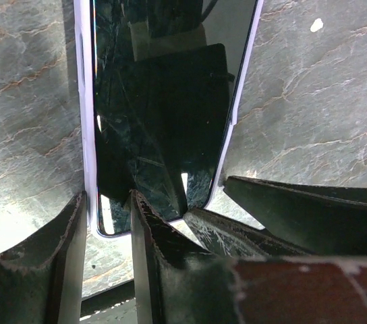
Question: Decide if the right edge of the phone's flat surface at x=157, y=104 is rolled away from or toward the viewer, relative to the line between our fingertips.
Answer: Away from the viewer.

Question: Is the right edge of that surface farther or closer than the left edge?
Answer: Farther.

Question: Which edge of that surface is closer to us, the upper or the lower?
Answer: The upper edge.

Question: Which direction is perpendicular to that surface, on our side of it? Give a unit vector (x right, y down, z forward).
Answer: [0.46, 0.49, -0.74]

